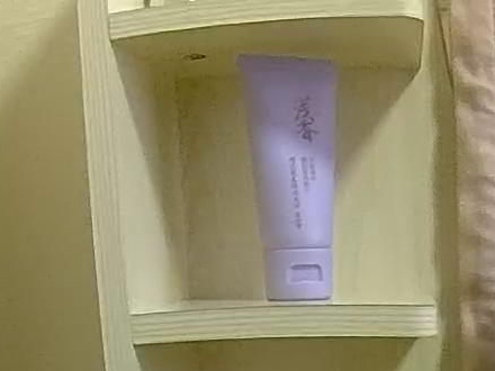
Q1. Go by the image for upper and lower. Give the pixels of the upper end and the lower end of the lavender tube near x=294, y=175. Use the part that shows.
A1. x=289, y=53 and x=298, y=300

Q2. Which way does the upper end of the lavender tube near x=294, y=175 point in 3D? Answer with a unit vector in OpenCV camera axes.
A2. (-0.04, -0.98, 0.17)

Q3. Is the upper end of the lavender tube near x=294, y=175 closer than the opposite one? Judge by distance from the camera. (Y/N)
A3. N

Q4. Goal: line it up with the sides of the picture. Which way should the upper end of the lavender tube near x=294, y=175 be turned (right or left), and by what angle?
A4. Turn it 2 degrees right.

